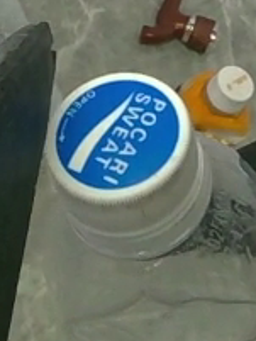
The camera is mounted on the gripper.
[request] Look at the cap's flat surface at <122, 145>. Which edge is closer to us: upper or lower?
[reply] The lower edge
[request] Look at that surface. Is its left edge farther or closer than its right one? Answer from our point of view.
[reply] Farther
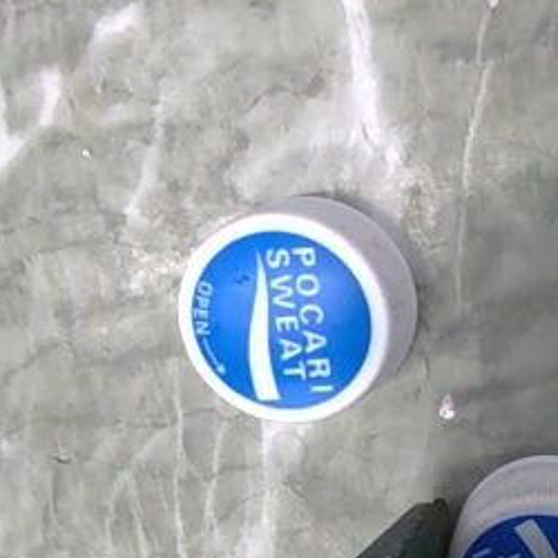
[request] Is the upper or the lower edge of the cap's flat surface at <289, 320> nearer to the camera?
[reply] The upper edge
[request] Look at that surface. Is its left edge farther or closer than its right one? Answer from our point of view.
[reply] Farther
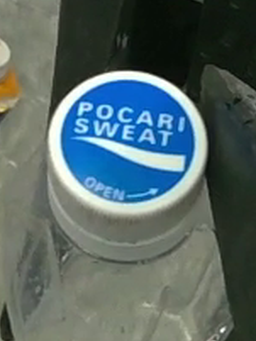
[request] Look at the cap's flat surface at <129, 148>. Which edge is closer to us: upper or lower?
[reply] The lower edge
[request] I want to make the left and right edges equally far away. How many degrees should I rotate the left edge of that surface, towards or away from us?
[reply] Turn it 4° away from us
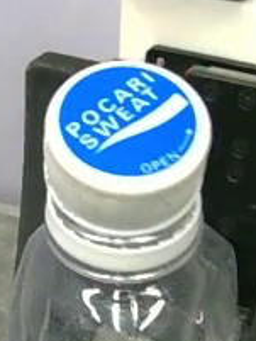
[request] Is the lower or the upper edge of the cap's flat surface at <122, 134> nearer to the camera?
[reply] The lower edge
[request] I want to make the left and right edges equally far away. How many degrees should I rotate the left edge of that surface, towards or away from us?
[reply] Turn it 5° away from us
